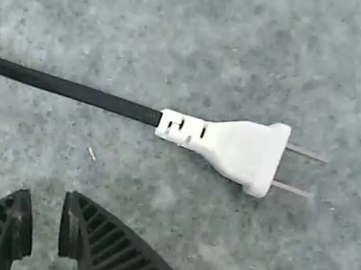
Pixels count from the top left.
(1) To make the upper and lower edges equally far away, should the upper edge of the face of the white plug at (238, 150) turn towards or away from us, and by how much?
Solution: turn it towards us by 6°
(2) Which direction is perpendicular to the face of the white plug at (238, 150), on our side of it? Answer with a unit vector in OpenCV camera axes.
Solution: x=0.02, y=-0.14, z=-0.99
